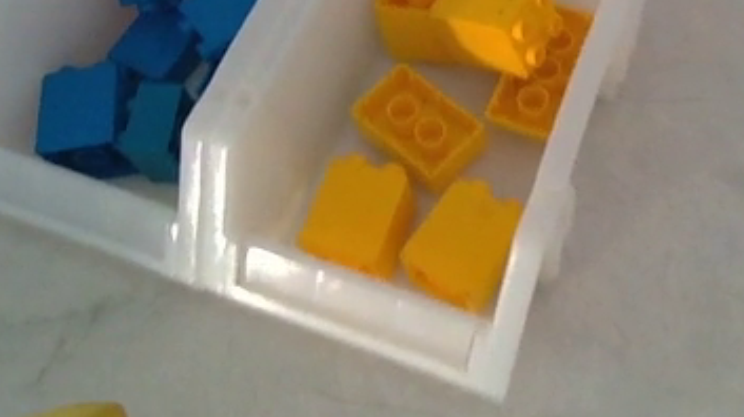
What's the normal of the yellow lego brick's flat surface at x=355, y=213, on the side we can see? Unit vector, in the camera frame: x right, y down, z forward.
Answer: x=-0.17, y=-0.41, z=-0.90
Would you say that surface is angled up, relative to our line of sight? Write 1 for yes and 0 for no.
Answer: 1
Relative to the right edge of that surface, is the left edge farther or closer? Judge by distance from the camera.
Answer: farther
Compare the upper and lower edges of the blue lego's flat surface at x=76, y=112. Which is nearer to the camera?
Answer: the lower edge
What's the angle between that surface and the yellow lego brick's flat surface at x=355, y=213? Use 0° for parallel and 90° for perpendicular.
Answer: 1°
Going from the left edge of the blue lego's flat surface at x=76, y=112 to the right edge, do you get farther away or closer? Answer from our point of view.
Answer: closer
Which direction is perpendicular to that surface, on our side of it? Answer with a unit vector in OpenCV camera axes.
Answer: x=-0.17, y=-0.39, z=-0.90
